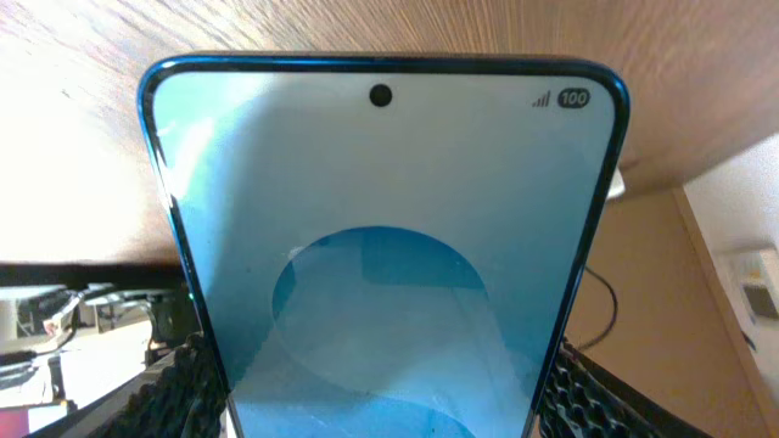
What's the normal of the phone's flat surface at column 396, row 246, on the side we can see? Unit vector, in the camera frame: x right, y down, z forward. (-0.03, 0.47, -0.88)
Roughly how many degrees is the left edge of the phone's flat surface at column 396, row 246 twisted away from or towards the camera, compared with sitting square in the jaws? 1 degree away
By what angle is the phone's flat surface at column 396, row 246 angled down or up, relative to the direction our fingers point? 2 degrees down
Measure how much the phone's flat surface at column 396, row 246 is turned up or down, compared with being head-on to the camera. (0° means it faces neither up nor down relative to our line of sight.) 32 degrees down
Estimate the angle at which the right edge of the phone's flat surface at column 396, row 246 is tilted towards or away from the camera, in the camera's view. 1 degree towards
